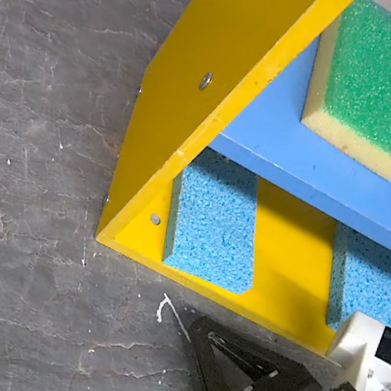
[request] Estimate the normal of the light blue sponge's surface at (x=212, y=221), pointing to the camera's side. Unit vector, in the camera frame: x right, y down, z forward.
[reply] x=0.56, y=-0.47, z=-0.68
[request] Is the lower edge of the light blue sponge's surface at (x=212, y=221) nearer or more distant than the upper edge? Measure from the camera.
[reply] Nearer.
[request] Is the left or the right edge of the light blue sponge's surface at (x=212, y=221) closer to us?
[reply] The left edge.
